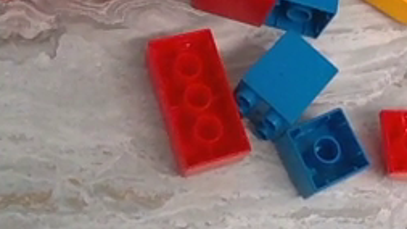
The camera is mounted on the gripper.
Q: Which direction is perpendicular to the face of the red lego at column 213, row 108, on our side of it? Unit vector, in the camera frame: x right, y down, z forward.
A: [0.08, -0.30, -0.95]
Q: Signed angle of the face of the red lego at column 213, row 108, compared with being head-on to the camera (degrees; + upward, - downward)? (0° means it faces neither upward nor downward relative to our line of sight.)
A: 18
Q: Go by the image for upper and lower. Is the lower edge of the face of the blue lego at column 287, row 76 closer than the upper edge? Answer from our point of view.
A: yes
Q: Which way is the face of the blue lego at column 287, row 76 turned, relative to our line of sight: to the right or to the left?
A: right
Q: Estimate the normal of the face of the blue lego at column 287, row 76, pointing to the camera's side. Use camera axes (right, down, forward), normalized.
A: [0.15, -0.30, -0.94]
